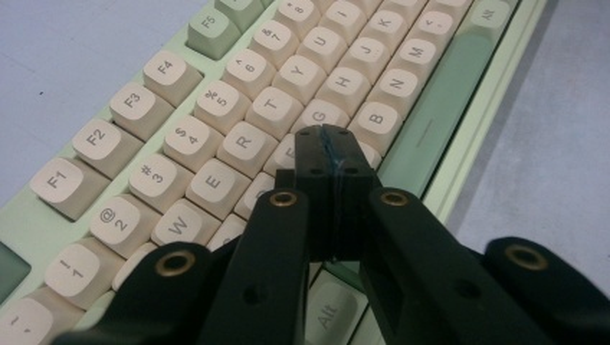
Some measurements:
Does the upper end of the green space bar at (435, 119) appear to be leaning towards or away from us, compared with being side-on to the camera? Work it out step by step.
Ends: upper (478, 34); lower (397, 191)
Axis, lower to upper (right, down, forward): x=0.52, y=-0.79, z=0.33
Result: away from us

